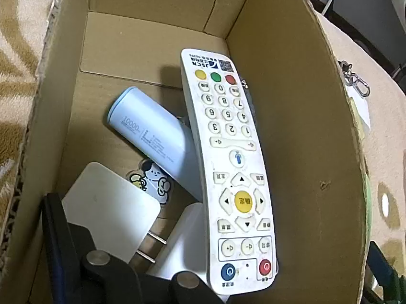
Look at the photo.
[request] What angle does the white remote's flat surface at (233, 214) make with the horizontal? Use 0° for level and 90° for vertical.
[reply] 2 degrees
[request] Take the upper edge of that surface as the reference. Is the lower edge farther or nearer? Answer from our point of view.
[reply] nearer
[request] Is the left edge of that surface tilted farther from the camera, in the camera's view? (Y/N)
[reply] N
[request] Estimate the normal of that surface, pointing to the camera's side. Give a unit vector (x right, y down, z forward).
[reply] (0.41, -0.41, -0.81)
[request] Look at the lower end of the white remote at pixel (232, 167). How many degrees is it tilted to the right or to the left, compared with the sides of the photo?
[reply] right by 8 degrees
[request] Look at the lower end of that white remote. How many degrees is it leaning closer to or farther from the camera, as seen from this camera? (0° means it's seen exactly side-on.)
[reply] closer by 26 degrees
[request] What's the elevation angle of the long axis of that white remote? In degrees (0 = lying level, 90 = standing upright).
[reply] 2 degrees
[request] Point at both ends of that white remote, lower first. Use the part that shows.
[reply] (238, 293) and (202, 43)
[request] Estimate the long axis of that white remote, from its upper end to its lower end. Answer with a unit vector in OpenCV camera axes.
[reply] (0.14, 0.89, -0.43)
